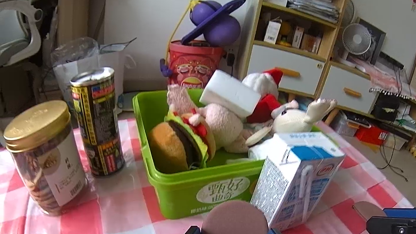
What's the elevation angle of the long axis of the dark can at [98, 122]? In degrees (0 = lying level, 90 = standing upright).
89 degrees.
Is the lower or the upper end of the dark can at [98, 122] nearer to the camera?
Upper.
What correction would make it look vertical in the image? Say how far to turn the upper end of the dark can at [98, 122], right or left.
Turn it right by 10 degrees.
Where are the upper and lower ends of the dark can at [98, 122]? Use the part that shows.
[91, 69] and [109, 175]
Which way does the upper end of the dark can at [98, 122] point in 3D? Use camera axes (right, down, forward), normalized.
[0.09, -0.90, -0.44]
